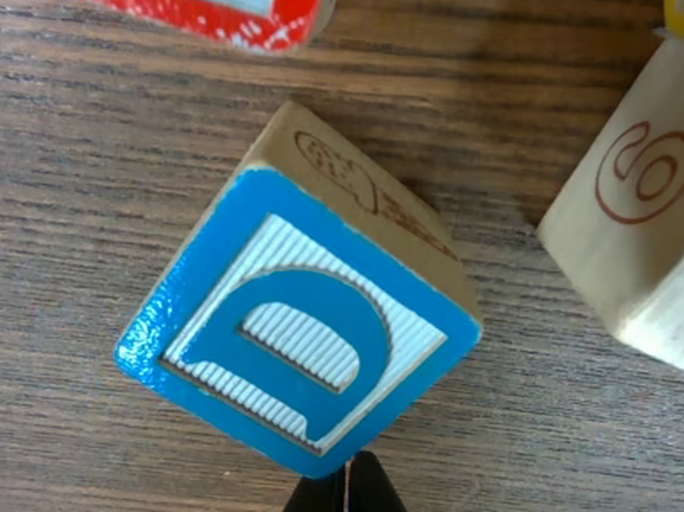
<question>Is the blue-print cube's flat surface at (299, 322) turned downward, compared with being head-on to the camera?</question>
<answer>yes</answer>
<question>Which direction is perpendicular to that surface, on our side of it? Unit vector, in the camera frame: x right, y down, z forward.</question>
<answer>[0.04, 0.48, -0.88]</answer>
